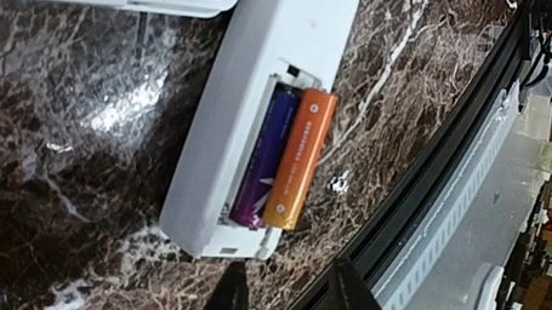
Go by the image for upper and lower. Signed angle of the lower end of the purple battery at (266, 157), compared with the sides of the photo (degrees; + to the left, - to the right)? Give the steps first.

Ends: lower (242, 225); upper (290, 88)
Result: 19

